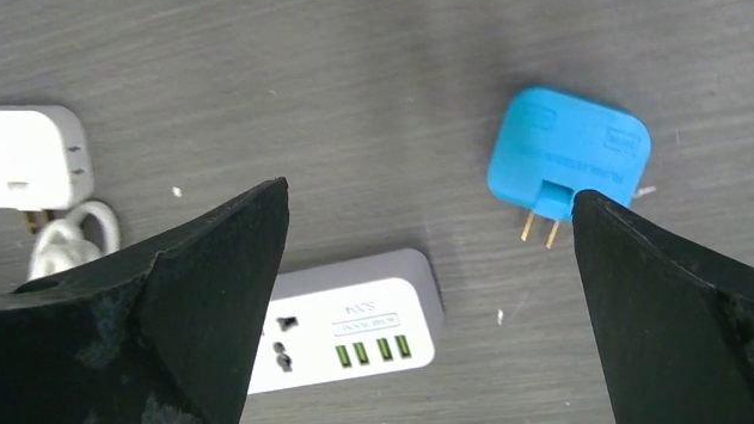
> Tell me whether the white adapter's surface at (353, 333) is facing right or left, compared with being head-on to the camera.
left
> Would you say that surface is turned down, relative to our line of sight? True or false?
true
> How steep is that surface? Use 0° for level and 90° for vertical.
1°
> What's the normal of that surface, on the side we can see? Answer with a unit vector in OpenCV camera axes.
x=-0.25, y=0.37, z=-0.90
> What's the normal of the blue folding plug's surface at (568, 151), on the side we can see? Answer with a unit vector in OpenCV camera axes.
x=-0.26, y=0.34, z=-0.91
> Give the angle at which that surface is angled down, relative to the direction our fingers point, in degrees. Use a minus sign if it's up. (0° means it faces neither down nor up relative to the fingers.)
-38
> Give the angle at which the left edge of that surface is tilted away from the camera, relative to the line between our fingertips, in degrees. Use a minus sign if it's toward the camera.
8
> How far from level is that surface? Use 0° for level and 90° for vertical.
1°
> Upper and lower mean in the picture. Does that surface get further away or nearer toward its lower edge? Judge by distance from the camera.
further away
